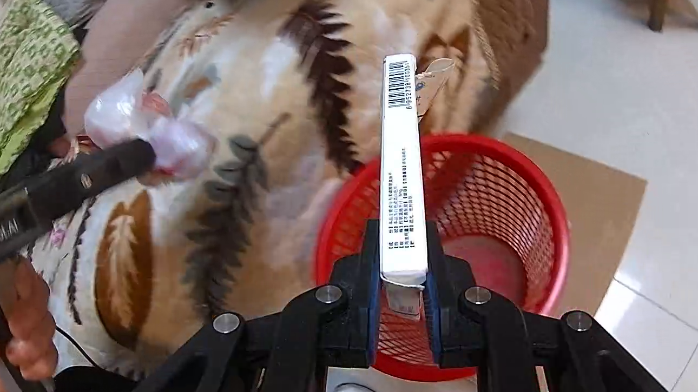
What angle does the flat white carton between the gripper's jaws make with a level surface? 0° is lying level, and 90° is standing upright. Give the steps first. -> Ends: upper (396, 54); lower (406, 319)
Axis, lower to upper (right, down, forward): (0.05, -0.88, 0.47)
Up: (-0.43, -0.44, -0.79)
Result: 0 deg
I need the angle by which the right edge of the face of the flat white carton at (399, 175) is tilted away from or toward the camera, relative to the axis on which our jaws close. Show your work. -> Normal (right, down, forward): (-0.20, -0.49, -0.85)
Line between the fingertips: (0.99, 0.01, -0.14)
Result: 5 deg toward the camera
